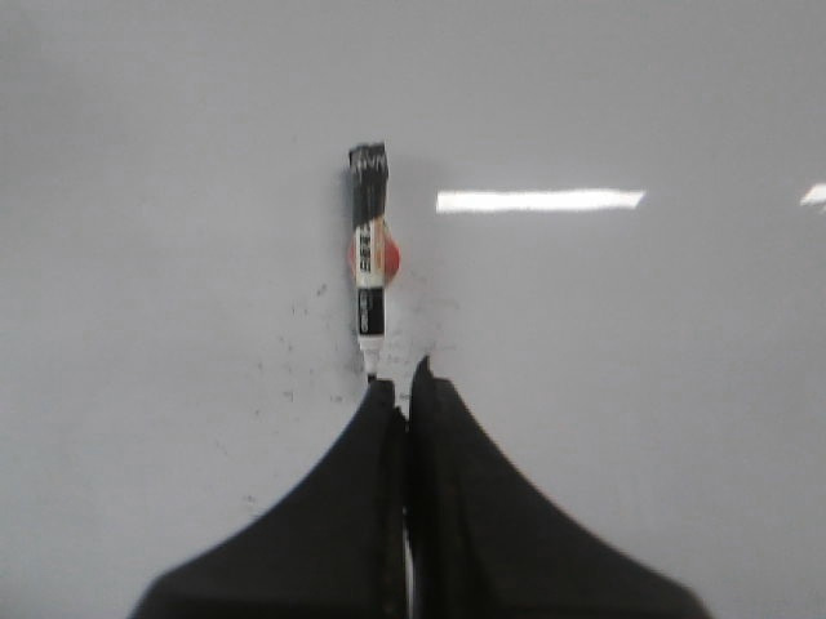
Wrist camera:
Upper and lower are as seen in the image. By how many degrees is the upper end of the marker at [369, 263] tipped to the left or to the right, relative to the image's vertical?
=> left by 1 deg
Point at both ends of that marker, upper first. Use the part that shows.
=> [368, 143] and [371, 381]
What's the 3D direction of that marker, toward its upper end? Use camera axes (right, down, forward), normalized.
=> x=-0.01, y=-0.99, z=-0.13
